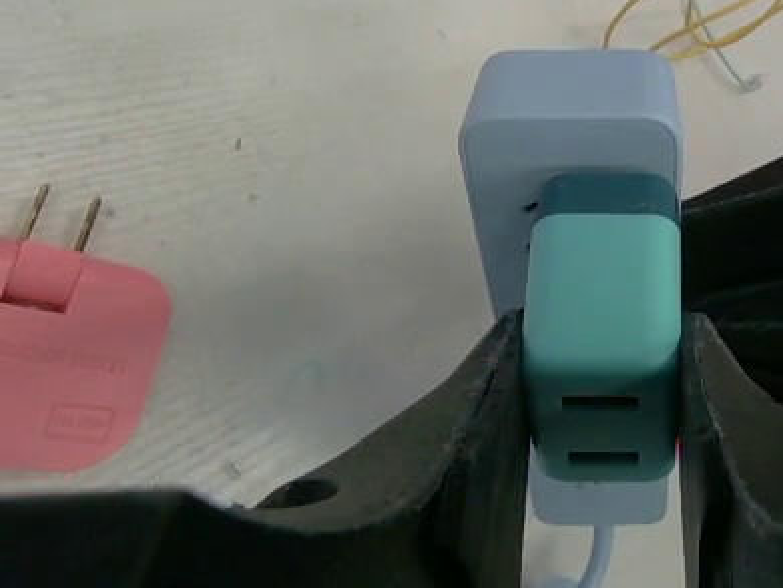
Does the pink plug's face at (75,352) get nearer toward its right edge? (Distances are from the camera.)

no

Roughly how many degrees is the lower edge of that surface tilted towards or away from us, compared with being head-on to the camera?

towards by 1°

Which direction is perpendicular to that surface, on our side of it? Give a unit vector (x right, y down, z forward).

(0.50, -0.08, -0.86)

